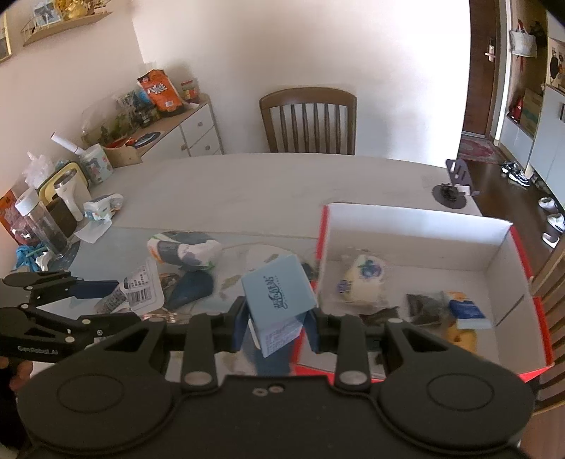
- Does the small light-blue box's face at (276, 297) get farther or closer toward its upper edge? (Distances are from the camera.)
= Farther.
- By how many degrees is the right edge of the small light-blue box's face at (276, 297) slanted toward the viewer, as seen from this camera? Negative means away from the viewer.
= 6
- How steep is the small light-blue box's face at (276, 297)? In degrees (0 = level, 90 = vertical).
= 14 deg.
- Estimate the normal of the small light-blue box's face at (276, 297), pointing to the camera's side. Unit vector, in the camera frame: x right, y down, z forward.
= [-0.09, -0.54, -0.83]
